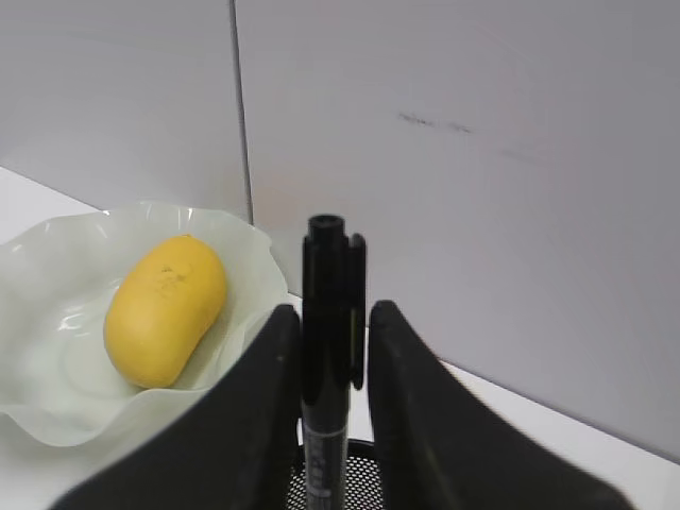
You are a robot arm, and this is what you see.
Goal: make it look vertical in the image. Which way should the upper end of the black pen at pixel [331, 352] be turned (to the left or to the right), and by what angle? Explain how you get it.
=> Ends: upper [339, 215]; lower [322, 509]
Result: Turn it 3 degrees to the left
